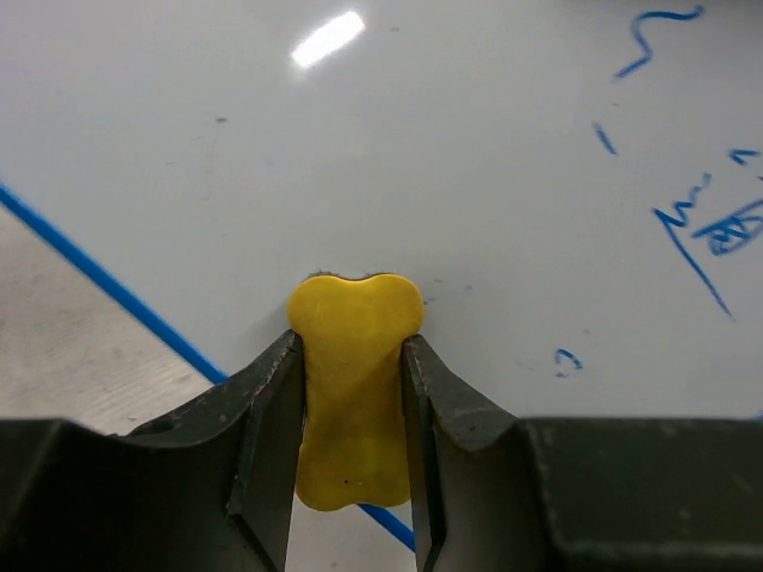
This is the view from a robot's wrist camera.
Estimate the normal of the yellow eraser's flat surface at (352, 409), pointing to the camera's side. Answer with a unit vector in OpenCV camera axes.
(0.05, 0.04, -1.00)
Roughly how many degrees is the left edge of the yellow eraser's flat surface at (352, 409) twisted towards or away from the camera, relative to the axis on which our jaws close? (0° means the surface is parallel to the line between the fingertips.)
3 deg towards the camera
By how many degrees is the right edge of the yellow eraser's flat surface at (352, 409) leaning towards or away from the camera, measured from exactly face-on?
0 deg
